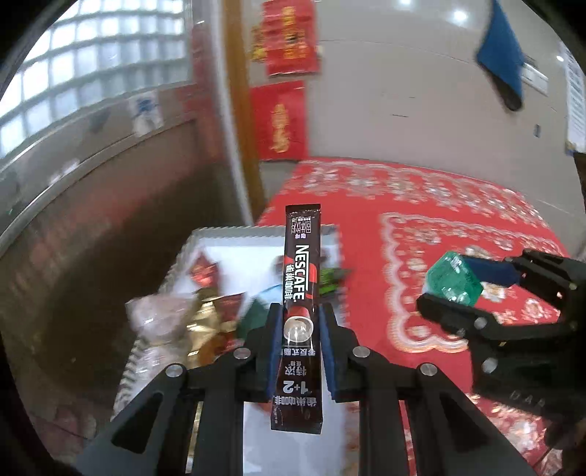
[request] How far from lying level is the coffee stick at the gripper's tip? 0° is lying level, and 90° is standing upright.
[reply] 10°
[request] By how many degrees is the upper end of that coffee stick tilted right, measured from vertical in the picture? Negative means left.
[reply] 2
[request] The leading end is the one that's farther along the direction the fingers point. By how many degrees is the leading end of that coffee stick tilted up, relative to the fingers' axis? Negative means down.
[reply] 37
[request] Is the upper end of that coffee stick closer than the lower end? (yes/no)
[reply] No
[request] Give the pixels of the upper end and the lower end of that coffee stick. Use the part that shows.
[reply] <304, 203> and <297, 433>
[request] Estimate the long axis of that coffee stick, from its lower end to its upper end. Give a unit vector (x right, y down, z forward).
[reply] (0.05, -0.76, 0.65)
